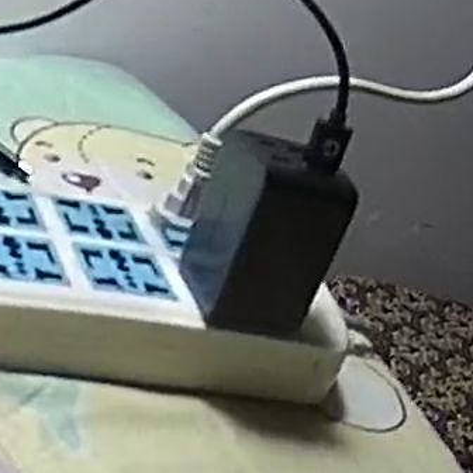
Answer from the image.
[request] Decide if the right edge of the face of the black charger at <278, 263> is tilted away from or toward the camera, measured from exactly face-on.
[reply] away from the camera
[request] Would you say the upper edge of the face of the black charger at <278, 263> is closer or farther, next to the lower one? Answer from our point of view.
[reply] closer
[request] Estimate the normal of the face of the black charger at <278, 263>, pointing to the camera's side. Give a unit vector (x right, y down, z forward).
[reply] [0.29, 0.53, -0.80]
